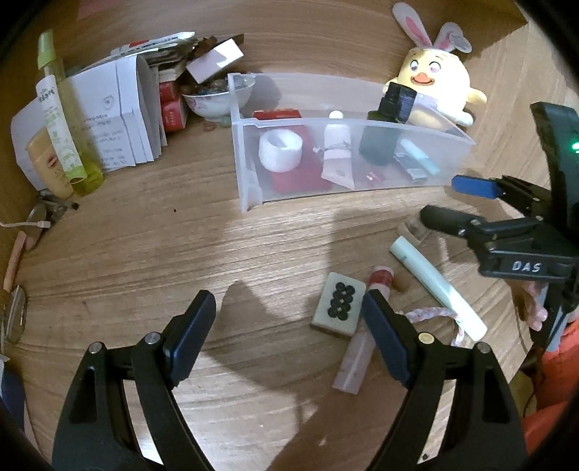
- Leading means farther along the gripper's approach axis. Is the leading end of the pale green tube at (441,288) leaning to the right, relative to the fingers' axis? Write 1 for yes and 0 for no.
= 0
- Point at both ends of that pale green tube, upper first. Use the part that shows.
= (394,241) and (482,337)
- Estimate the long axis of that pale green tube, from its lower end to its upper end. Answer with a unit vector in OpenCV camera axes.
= [-0.60, -0.66, 0.45]
